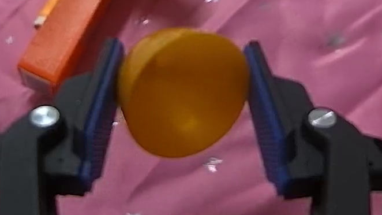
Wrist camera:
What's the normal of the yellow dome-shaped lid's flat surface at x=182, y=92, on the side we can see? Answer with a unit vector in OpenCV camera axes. [0.34, 0.29, -0.90]
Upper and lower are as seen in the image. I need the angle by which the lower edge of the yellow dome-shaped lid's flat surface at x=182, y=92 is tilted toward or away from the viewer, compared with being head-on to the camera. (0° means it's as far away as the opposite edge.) 16 degrees away
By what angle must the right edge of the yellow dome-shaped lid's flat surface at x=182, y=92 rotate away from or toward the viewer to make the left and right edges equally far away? turn it 19 degrees toward the viewer
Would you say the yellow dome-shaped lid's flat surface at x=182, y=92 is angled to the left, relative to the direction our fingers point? no
